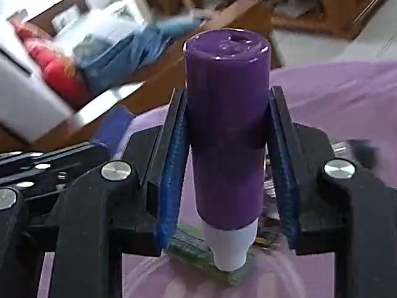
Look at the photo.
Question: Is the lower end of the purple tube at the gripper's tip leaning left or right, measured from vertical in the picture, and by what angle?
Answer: 1° right

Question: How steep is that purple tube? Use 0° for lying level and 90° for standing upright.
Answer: 69°

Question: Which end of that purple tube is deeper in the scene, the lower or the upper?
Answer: lower

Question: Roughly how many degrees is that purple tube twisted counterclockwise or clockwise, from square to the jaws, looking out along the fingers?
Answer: 1° counterclockwise

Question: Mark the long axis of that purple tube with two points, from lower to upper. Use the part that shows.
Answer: [231, 272] and [227, 29]

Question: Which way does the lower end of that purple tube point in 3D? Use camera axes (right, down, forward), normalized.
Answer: (0.05, 0.76, 0.64)

